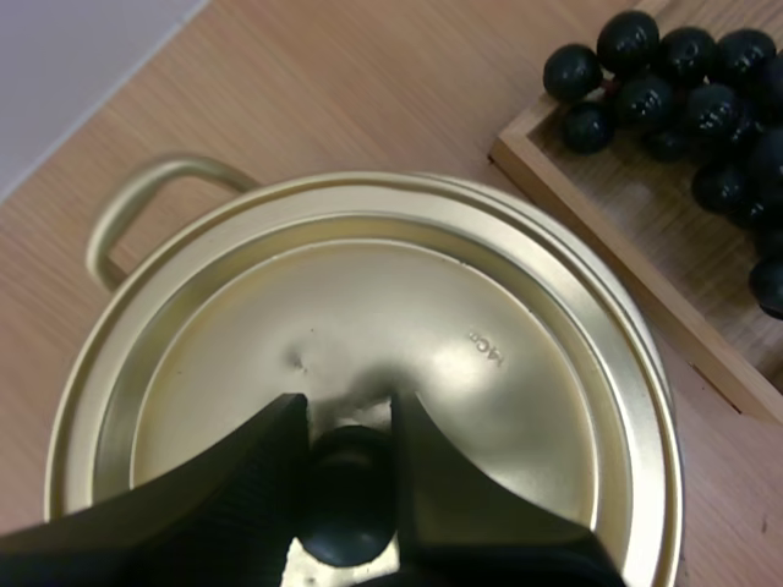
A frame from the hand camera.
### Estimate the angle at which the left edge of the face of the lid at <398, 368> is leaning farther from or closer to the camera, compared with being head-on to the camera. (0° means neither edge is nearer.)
3° farther

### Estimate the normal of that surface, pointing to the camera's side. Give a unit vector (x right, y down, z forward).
x=-0.06, y=-0.07, z=-1.00

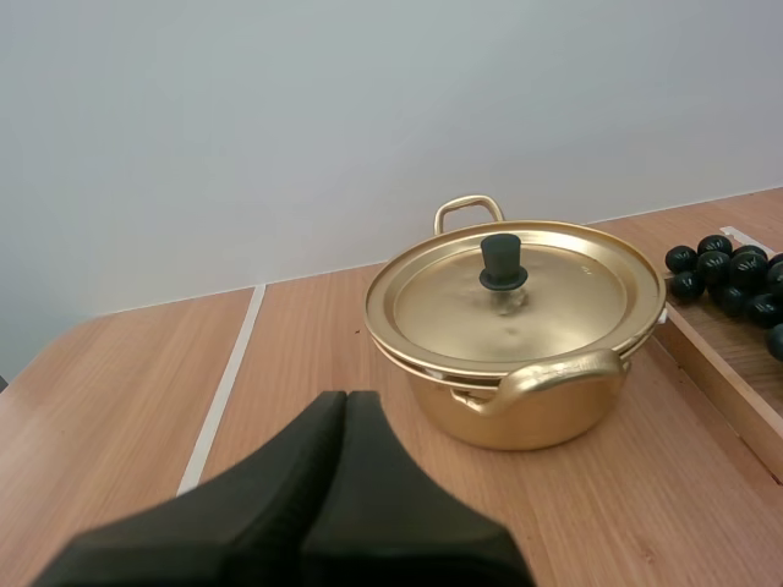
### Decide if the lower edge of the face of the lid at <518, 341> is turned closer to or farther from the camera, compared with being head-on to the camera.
Closer

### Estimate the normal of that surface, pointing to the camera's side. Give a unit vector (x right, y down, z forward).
x=-0.19, y=-0.85, z=-0.49

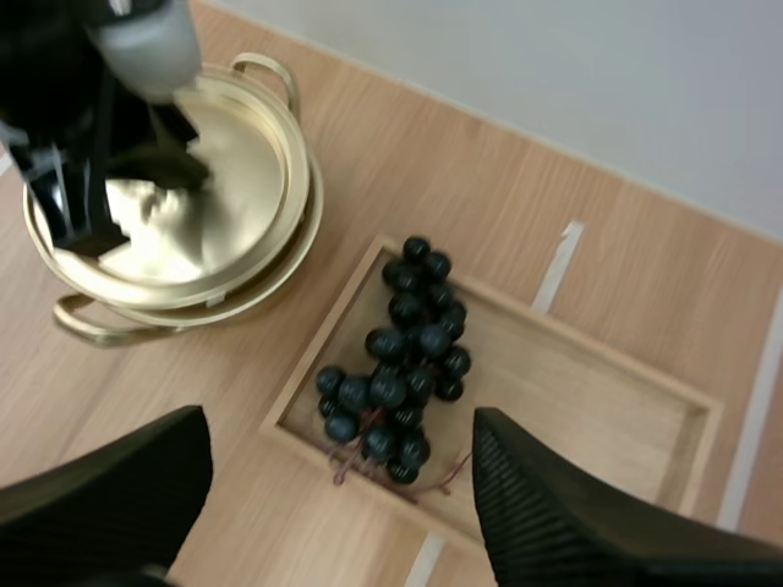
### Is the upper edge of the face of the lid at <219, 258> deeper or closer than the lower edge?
Deeper

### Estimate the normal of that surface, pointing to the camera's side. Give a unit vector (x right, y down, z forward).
x=0.04, y=-0.31, z=-0.95

